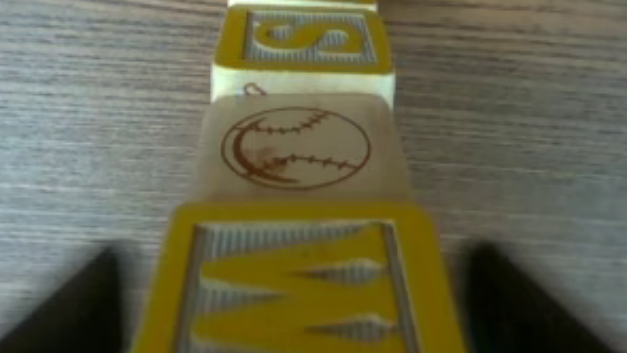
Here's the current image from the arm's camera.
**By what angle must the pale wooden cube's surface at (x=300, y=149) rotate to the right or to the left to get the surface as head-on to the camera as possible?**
Turn it 2° to the left

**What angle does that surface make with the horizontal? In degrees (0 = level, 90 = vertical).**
87°

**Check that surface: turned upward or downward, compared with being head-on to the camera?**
Upward

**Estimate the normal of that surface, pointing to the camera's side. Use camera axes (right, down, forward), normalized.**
[0.03, -0.80, -0.60]

